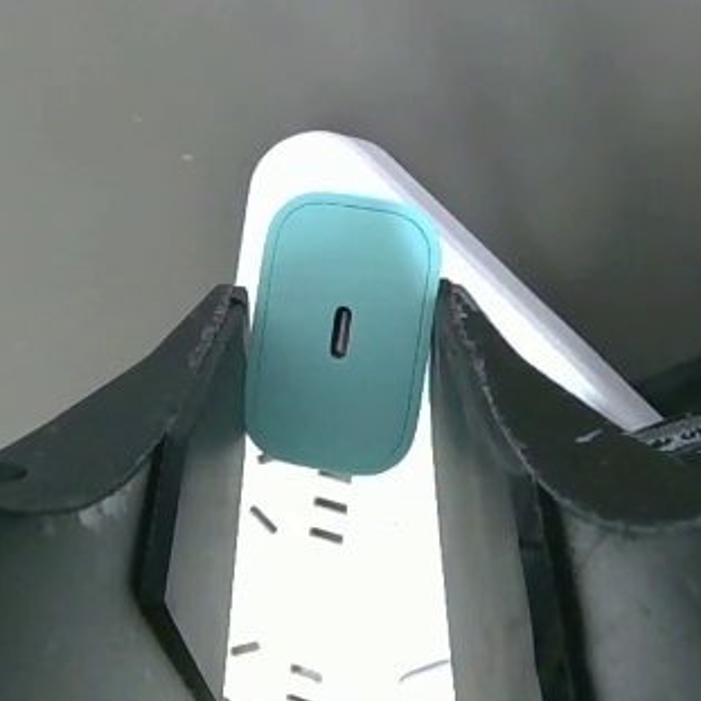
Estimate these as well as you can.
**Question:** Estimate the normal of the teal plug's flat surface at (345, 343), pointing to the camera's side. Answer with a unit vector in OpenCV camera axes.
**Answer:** x=-0.04, y=0.16, z=-0.99

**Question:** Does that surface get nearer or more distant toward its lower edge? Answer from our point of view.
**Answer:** more distant

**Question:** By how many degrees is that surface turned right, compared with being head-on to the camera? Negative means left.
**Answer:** -3

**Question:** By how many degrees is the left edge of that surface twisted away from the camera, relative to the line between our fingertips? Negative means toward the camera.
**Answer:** 2

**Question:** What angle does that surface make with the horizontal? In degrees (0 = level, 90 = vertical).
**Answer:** 4°

